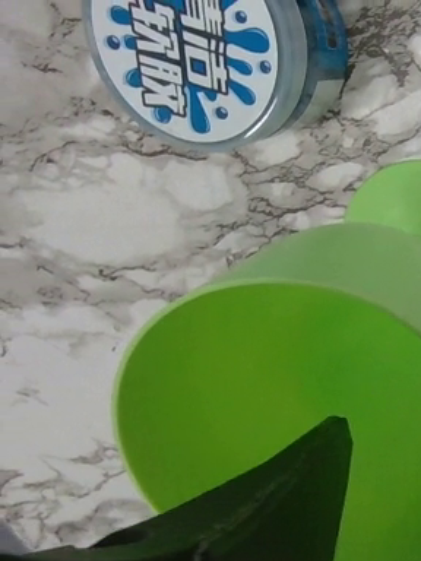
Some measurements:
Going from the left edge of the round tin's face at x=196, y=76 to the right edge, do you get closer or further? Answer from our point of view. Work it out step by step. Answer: Normal (right, down, forward): x=-0.45, y=0.35, z=-0.82
Result: closer
